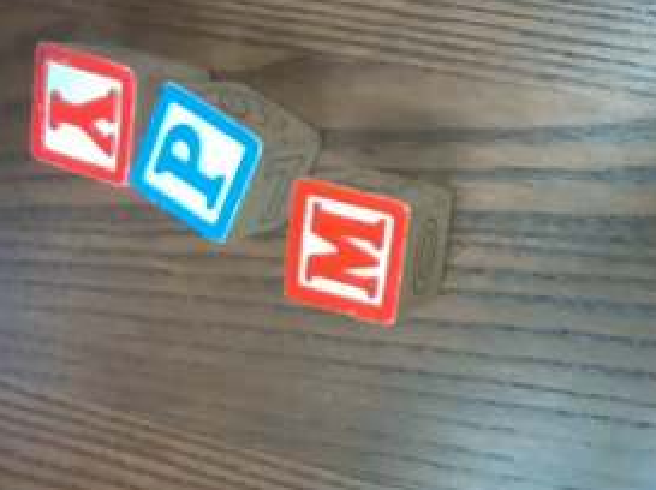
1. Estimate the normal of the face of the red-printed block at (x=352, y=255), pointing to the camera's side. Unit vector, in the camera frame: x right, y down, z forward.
(-0.48, 0.19, -0.85)
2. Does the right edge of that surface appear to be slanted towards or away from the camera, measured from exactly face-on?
towards
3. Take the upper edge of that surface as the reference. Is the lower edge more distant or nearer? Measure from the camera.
more distant
